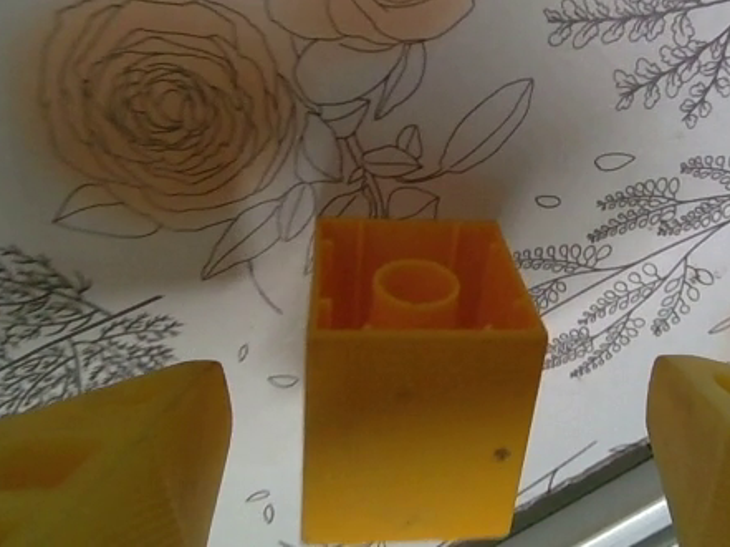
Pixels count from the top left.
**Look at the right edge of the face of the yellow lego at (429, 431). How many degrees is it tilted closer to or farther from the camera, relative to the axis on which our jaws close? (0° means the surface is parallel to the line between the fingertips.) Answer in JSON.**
{"direction": "farther", "degrees": 6}

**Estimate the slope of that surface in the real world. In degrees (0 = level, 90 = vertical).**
1 deg.

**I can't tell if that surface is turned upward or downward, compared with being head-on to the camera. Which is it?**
Down.

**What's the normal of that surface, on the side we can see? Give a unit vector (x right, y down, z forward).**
(0.02, 0.53, -0.85)

